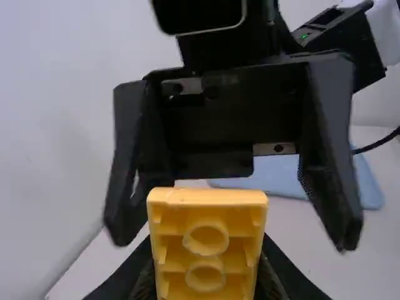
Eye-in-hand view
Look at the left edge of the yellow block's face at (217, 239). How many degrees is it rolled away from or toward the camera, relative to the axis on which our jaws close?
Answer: 0 degrees
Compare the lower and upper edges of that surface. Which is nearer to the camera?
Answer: Upper
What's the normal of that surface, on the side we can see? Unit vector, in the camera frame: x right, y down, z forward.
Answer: (-0.02, 0.37, -0.93)
